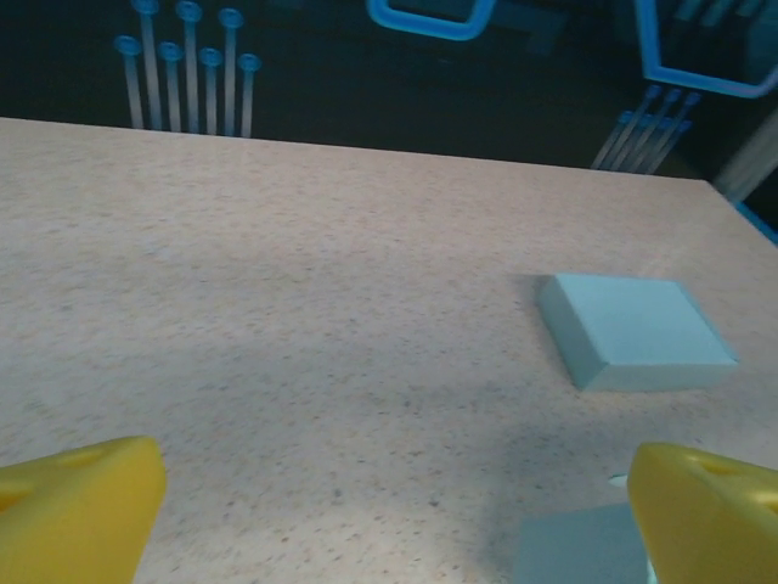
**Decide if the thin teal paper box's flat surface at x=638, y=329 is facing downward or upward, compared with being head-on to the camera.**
upward

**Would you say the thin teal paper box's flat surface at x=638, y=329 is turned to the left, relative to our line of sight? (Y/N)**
N

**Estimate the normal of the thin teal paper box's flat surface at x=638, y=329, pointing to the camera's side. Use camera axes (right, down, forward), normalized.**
[0.24, -0.65, -0.72]

